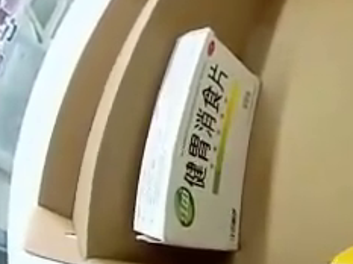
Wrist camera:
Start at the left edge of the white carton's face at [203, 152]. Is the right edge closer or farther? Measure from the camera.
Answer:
farther
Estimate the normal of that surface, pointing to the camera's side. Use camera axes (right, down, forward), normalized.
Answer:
(0.65, -0.01, -0.76)
